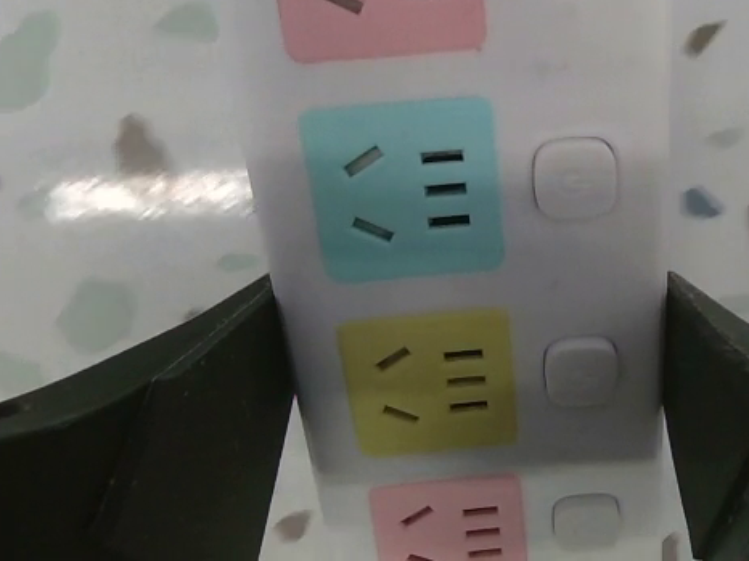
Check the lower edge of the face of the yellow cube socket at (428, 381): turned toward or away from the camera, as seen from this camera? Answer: away
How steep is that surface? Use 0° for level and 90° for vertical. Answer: 4°
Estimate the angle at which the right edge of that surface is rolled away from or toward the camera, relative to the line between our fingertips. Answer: away by 3°
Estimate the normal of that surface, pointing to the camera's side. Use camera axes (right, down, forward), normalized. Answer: [-0.13, 0.44, -0.89]
